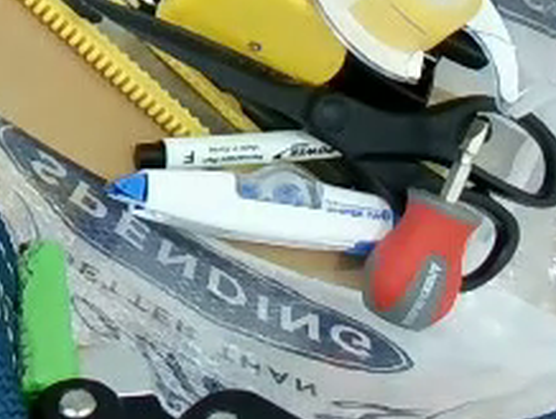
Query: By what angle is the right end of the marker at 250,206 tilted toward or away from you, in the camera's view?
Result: 28 degrees away from me.
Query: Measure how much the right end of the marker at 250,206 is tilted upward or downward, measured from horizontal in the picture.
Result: 6 degrees downward.
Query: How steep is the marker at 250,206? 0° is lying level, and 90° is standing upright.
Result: 9 degrees.
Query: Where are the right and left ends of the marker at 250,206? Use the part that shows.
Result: 392,221 and 110,190
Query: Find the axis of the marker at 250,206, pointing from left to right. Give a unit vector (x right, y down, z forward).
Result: x=0.87, y=0.10, z=0.48
